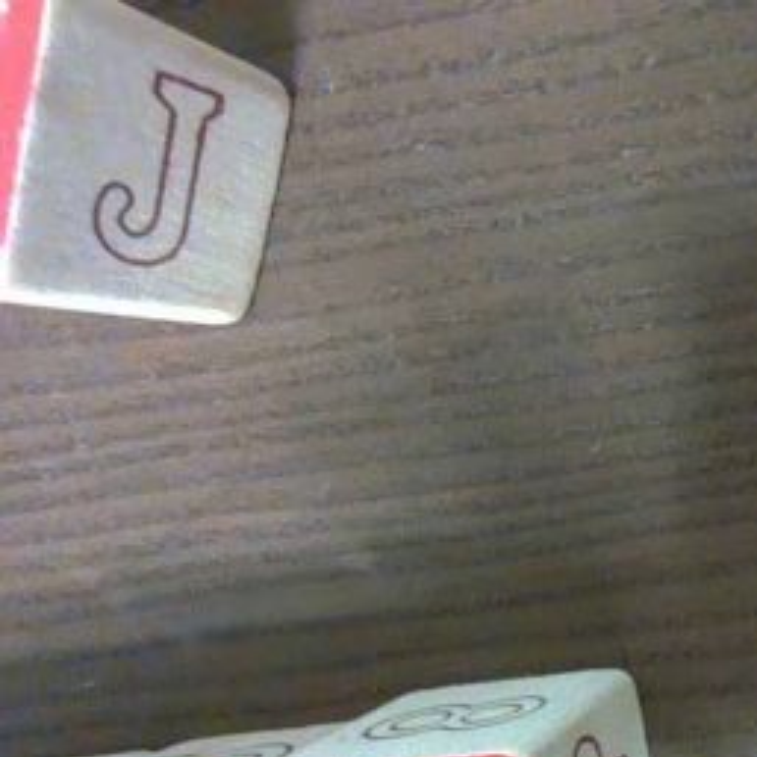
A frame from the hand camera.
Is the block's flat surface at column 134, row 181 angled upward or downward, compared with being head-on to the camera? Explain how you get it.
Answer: Normal (right, down, forward): [0.82, 0.26, -0.50]
Result: downward
